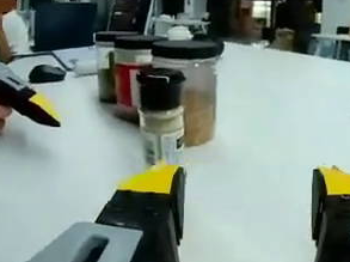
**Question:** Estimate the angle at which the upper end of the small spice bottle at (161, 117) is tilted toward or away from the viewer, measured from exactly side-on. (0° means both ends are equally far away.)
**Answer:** toward the viewer by 15 degrees

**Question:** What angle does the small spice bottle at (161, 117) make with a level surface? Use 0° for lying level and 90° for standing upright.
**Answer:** 81 degrees

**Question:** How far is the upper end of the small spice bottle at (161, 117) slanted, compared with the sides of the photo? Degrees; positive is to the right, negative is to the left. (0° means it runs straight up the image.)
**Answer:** 0

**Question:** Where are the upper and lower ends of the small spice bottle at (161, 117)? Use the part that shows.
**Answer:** (162, 69) and (162, 164)

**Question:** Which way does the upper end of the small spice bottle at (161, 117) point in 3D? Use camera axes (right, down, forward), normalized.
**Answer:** x=0.02, y=-0.95, z=-0.30

